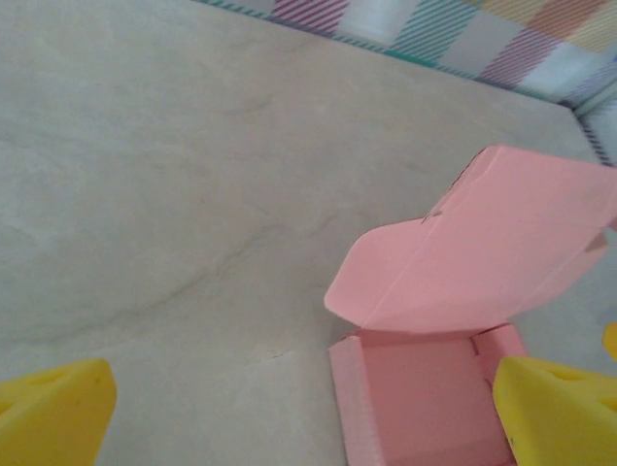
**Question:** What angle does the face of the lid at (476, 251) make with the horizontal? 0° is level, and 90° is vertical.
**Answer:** 69 deg.

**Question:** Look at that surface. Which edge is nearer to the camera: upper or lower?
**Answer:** The upper edge.

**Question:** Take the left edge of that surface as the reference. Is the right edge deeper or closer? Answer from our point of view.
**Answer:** Deeper.

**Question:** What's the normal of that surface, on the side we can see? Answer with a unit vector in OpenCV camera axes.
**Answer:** x=0.26, y=0.67, z=-0.70

